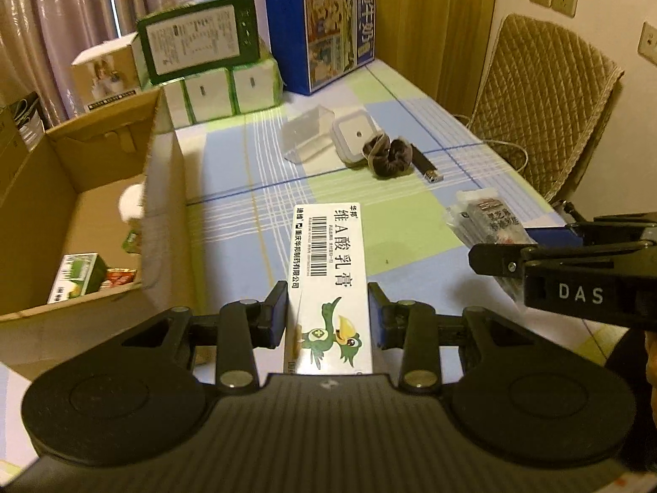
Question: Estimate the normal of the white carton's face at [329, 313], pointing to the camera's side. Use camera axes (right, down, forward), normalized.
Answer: [-0.06, -0.52, -0.85]

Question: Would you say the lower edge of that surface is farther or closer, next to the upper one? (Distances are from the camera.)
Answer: closer

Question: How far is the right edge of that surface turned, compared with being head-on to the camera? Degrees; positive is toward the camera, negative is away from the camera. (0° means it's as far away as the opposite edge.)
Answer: 4

